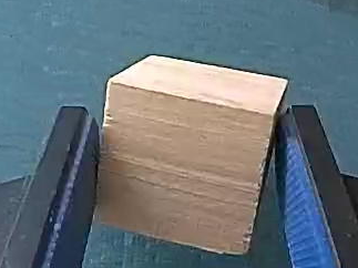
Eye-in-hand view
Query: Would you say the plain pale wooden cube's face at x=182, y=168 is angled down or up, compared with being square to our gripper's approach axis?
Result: up
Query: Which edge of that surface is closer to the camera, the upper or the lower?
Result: the upper edge
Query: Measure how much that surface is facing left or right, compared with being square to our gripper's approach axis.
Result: 13° left
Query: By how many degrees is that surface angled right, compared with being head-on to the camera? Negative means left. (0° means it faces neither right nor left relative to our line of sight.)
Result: -14
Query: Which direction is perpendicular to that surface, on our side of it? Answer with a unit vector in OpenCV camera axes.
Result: (-0.23, 0.36, -0.91)
